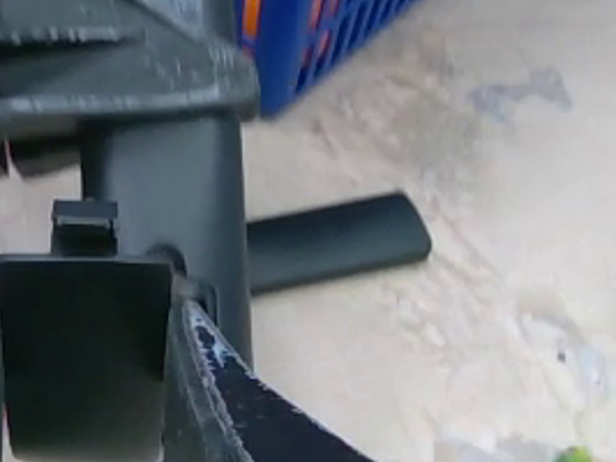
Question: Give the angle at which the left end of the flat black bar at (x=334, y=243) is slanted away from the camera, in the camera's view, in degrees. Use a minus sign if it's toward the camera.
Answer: -19

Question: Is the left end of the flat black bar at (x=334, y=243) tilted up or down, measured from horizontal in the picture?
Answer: down

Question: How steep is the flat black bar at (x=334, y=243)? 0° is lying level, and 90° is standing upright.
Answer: 1 deg

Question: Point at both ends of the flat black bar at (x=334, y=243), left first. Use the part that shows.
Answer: (x=245, y=266) and (x=426, y=220)

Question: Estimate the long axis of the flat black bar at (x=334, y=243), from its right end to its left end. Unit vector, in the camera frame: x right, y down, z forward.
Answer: [-0.93, 0.24, -0.29]

